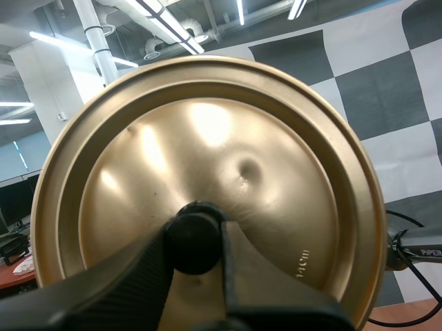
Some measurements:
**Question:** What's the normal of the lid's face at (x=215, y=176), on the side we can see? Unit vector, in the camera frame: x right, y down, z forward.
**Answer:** [-0.08, -0.06, -1.00]

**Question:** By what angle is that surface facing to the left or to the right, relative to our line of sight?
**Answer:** left by 6 degrees

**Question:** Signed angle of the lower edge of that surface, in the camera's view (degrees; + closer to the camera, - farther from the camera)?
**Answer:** 1

